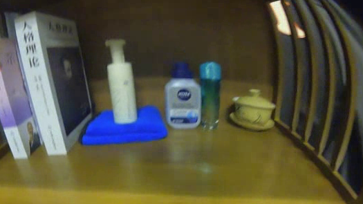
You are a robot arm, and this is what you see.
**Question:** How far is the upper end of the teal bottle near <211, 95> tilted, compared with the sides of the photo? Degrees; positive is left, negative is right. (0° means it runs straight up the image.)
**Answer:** 0

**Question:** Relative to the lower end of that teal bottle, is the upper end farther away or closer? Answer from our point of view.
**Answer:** Closer.

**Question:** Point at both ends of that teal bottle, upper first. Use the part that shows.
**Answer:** <210, 61> and <209, 129>

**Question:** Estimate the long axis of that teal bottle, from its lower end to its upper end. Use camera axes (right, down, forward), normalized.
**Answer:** [0.00, -0.96, -0.26]

